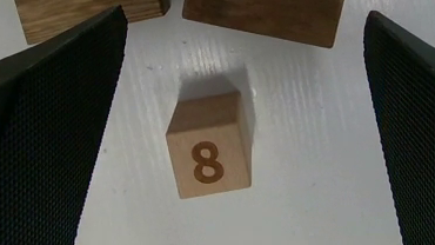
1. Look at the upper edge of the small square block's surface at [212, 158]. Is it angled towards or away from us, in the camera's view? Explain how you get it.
Normal (right, down, forward): [-0.07, 0.46, -0.89]
Result: towards
